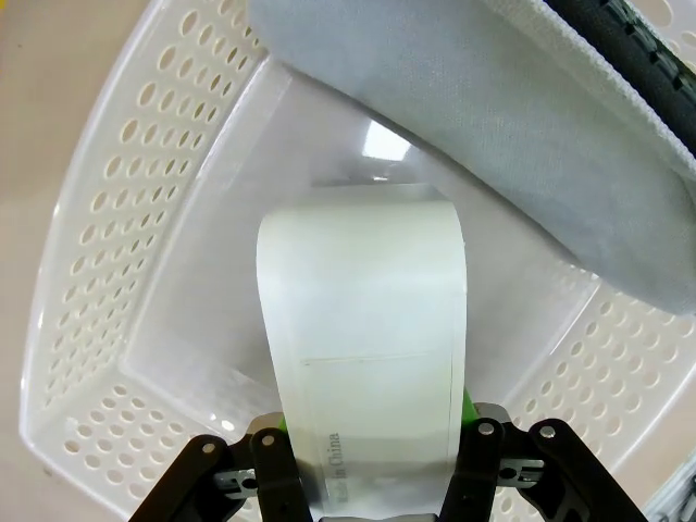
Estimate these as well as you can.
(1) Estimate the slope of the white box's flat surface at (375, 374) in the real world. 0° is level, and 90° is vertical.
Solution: 3 deg
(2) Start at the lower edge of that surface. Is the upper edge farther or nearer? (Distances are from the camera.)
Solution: nearer
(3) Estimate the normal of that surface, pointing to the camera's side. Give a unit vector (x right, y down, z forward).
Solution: x=-0.01, y=0.26, z=-0.97
